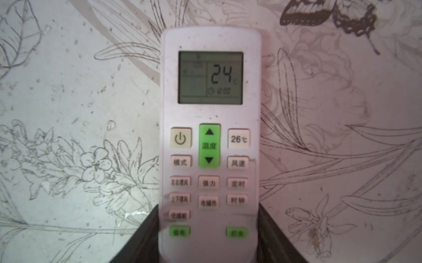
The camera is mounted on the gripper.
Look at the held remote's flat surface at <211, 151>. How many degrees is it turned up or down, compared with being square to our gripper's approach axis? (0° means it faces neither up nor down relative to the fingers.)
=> up by 27 deg
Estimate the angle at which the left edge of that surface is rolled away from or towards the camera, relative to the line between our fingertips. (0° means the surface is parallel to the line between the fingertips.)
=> 0 deg
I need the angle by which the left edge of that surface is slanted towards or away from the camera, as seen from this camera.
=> towards by 2 deg
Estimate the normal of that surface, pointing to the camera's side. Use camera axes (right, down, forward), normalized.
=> x=0.03, y=0.02, z=-1.00
